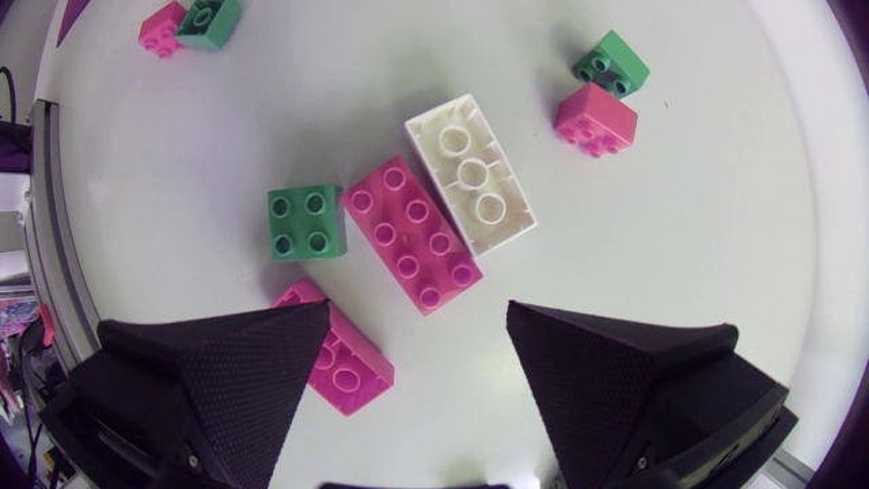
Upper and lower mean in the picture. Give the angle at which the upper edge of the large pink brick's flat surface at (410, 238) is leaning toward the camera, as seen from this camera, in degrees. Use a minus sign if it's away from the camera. 3
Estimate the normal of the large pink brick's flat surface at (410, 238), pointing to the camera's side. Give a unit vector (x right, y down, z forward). (0.09, 0.08, -0.99)
